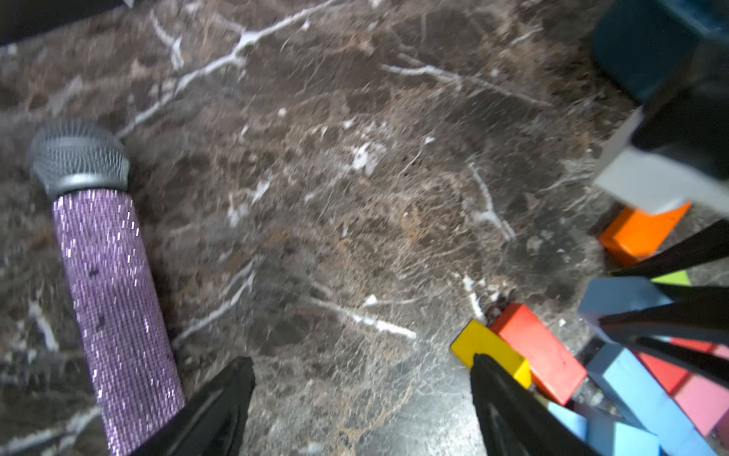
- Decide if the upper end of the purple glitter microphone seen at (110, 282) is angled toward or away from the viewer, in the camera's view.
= away
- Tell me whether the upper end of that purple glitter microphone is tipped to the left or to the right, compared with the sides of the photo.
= left
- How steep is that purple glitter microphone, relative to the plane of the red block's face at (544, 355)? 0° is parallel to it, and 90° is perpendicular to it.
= 2 degrees
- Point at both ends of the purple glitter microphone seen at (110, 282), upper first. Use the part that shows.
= (72, 120) and (148, 442)
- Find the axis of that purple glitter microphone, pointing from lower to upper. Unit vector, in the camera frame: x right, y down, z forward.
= (-0.41, -0.90, 0.14)
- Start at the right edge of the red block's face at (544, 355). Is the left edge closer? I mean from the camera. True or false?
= true
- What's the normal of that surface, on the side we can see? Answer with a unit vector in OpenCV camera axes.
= (0.07, -0.22, -0.97)
